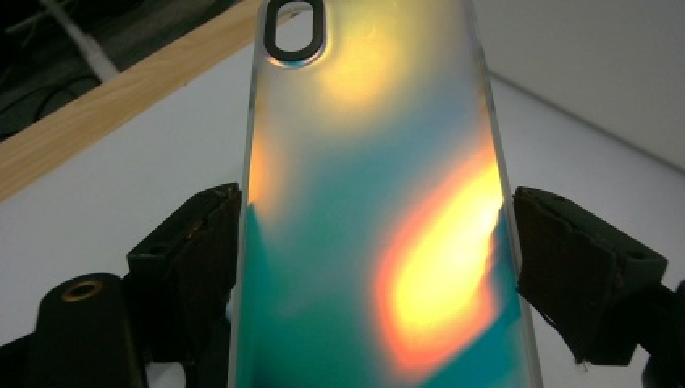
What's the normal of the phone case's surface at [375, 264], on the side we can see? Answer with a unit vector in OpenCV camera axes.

x=-0.09, y=-0.18, z=-0.98

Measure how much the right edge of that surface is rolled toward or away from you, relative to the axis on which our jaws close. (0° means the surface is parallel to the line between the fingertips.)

toward by 5°

